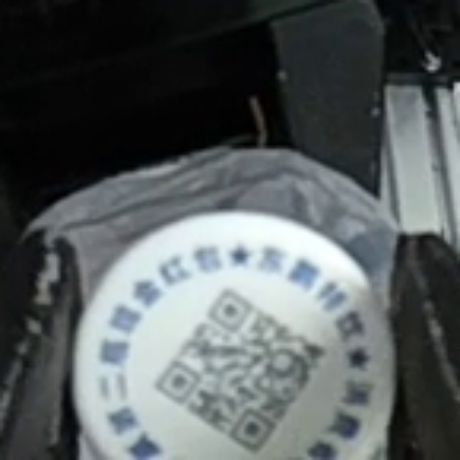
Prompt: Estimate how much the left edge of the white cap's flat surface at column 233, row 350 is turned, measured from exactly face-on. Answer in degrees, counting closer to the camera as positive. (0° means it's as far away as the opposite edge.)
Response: 4

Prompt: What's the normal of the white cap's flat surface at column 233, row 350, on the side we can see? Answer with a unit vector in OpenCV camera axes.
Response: x=0.06, y=-0.10, z=-0.99

